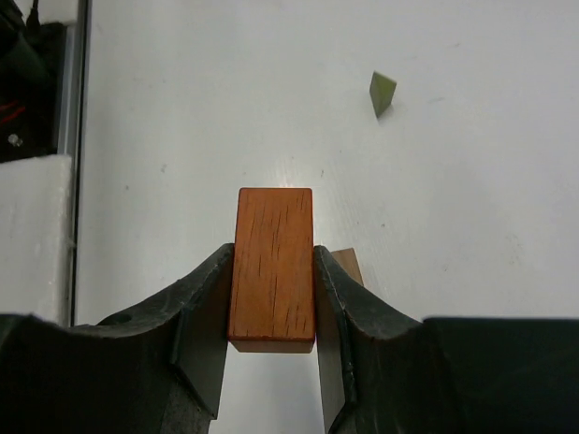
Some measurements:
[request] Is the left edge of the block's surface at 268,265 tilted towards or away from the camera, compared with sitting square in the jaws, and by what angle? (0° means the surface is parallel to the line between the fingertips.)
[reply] 1 deg towards
